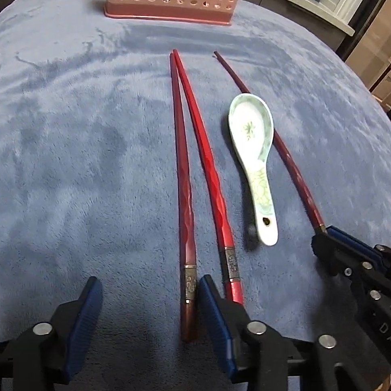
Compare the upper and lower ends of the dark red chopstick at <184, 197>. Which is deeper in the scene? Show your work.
Ends: upper <172, 53>; lower <188, 342>
Axis, lower to upper (right, down, forward): [-0.07, -0.89, 0.46]
Result: Upper.
